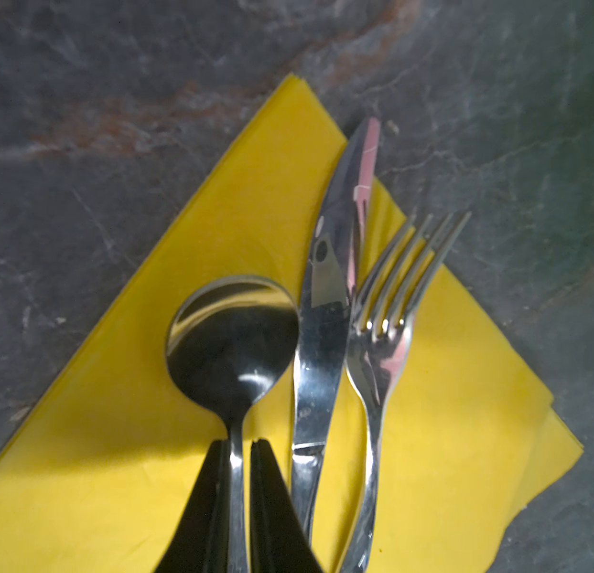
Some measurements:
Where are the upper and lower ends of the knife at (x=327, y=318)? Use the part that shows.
(x=359, y=117) and (x=292, y=534)
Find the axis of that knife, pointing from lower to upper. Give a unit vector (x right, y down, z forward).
[0.13, -0.94, -0.31]
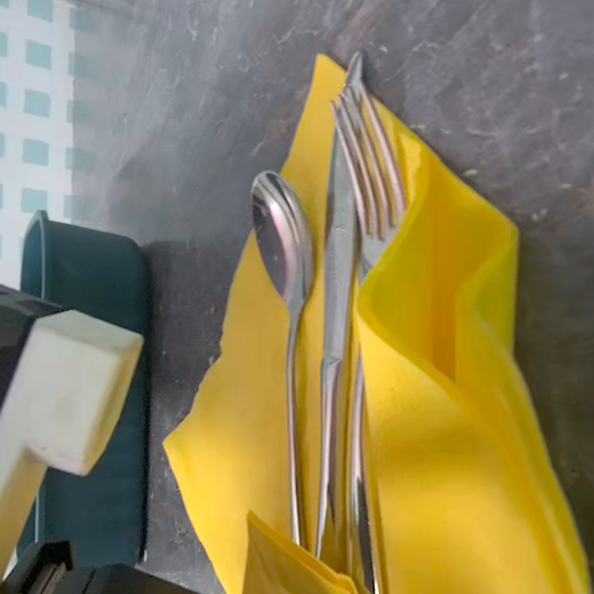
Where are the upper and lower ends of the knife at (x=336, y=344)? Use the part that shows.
(x=344, y=132) and (x=328, y=557)
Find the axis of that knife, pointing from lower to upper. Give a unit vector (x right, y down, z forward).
[0.04, -1.00, 0.06]
